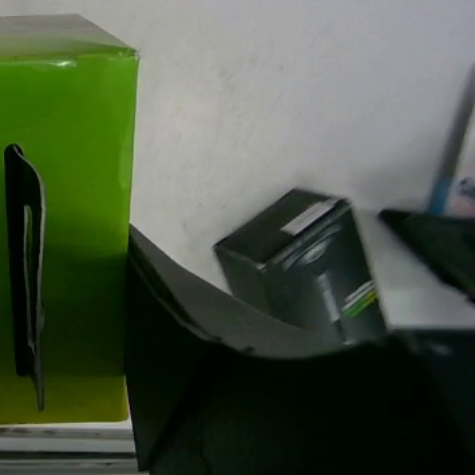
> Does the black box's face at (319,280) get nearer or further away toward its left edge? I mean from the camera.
Nearer.
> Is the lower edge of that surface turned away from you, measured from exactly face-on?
Yep.
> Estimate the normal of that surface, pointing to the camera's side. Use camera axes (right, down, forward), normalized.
x=0.64, y=0.25, z=-0.73
